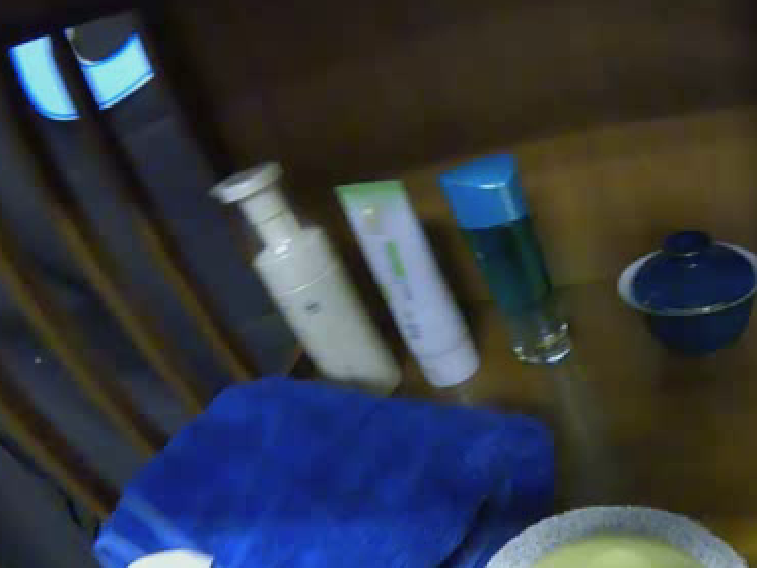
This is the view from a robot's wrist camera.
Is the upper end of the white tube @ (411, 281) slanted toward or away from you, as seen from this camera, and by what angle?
toward me by 20 degrees
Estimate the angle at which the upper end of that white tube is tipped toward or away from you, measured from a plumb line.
away from me by 4 degrees
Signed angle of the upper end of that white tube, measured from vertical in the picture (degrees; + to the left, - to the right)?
25
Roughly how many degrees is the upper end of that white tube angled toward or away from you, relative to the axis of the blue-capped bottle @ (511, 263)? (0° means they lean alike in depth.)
away from me by 7 degrees
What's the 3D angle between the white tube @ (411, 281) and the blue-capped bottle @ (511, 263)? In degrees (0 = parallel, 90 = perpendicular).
8 degrees
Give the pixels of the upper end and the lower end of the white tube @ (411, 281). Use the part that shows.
(365, 177) and (461, 385)
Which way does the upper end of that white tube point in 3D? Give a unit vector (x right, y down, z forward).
[-0.39, -0.86, -0.32]
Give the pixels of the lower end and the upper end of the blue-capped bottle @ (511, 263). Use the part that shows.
(551, 366) and (473, 160)
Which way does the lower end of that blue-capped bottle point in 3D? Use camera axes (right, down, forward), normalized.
[0.40, 0.80, 0.44]
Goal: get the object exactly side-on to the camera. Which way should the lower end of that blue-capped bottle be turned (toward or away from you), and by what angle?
turn it toward me by 30 degrees
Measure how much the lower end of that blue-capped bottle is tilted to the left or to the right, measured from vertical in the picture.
to the right by 21 degrees
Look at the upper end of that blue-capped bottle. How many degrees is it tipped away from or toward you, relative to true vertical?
toward me by 3 degrees
